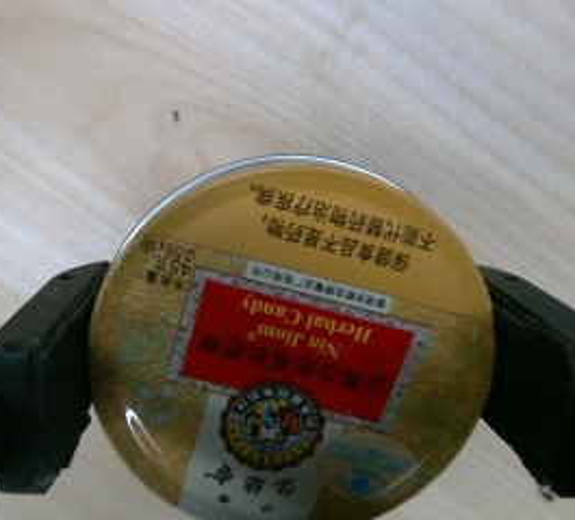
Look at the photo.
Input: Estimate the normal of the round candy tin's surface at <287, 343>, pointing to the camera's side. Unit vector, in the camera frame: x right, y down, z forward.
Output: x=0.10, y=0.22, z=-0.97
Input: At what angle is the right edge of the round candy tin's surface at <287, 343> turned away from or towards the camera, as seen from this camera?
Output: 6° away
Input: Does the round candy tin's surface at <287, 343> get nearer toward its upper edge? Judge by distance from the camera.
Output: yes
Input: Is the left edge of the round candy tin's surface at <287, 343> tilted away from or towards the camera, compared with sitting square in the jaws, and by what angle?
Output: 0°
